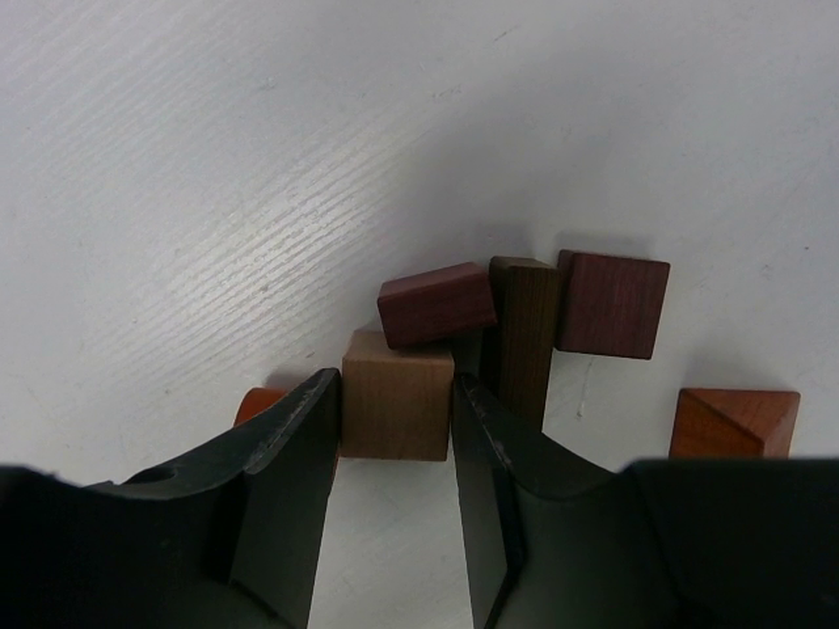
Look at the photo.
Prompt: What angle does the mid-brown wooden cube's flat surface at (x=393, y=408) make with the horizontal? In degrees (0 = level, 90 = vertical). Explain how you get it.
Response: Normal (right, down, forward): (0.02, 0.20, -0.98)
Up: (0.03, 0.20, -0.98)
Result: 1°

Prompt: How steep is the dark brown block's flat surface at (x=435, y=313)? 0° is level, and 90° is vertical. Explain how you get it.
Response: Normal (right, down, forward): (0.01, 0.22, -0.98)
Up: (0.03, 0.20, -0.98)
Result: 2°

